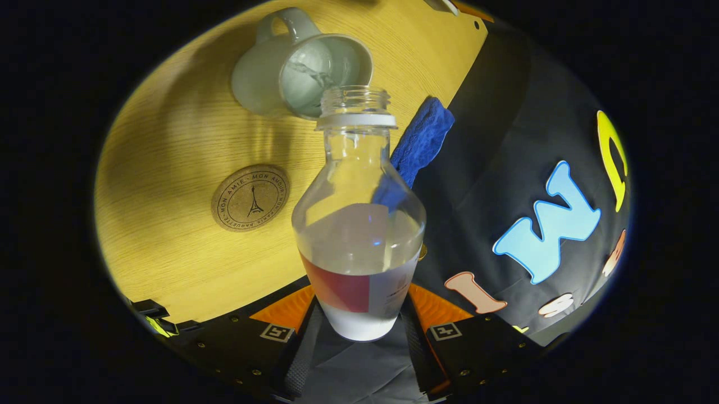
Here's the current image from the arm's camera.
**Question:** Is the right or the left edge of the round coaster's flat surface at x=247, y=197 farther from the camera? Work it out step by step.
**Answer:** Normal (right, down, forward): (0.68, 0.61, -0.40)
Result: Right.

